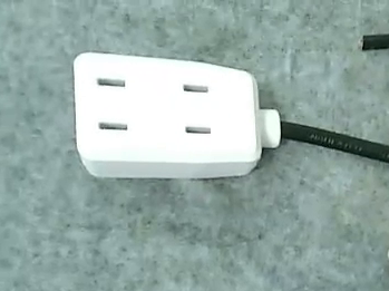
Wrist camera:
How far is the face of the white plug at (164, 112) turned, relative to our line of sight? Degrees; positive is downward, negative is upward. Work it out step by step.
Normal (right, down, forward): (0.04, -0.32, -0.95)
Result: -22

